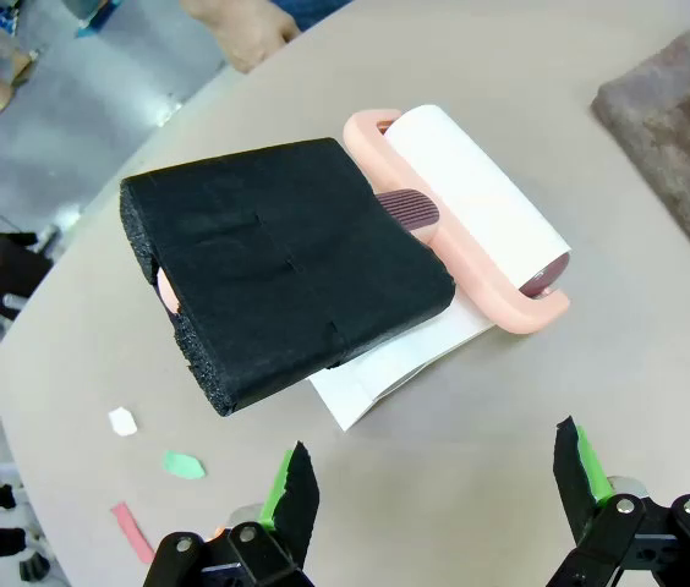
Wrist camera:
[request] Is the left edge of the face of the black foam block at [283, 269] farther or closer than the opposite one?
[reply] closer
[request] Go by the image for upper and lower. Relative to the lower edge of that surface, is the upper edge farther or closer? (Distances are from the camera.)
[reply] farther
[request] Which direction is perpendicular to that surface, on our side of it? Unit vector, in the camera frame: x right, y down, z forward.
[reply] (0.33, -0.52, -0.79)
